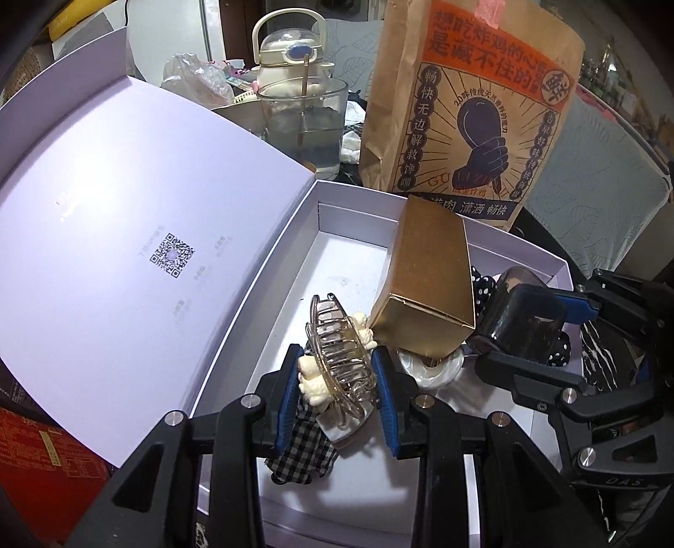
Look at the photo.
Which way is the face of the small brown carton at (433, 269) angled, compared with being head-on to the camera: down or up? Up
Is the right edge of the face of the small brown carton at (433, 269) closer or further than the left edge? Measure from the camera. Further
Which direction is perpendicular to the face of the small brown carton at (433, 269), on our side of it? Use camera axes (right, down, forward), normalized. (0.18, -0.65, -0.74)
